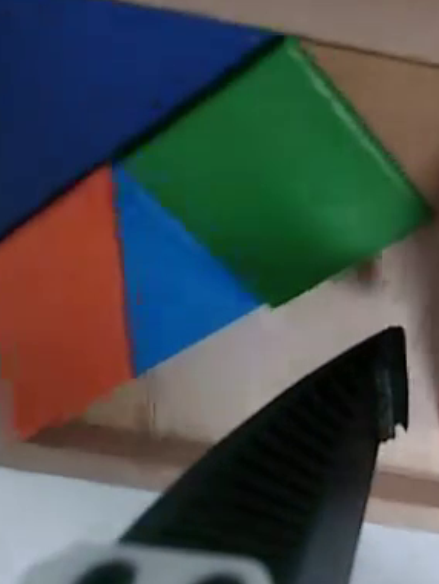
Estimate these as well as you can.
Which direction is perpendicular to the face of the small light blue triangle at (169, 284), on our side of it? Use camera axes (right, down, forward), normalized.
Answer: [-0.29, 0.57, -0.77]
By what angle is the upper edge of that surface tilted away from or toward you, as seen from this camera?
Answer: 36 degrees toward
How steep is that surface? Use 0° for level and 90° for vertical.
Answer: 2 degrees
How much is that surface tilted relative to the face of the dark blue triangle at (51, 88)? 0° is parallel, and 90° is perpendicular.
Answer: 1 degree
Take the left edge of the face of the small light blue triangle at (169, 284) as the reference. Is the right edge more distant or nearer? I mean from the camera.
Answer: Nearer
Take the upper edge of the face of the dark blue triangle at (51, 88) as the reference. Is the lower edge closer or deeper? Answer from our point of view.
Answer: Deeper
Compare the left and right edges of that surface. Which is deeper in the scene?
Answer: Left
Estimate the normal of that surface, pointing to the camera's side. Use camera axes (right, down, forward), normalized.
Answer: [-0.28, 0.58, -0.77]
